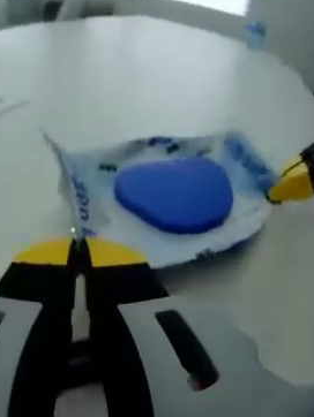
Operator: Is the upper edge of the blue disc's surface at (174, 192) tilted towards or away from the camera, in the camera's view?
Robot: Away from the camera
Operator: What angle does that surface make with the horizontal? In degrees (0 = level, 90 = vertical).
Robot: 4 deg
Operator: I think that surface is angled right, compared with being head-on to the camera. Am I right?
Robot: Yes
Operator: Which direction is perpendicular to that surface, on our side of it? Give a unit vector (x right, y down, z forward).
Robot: (0.31, -0.59, -0.75)
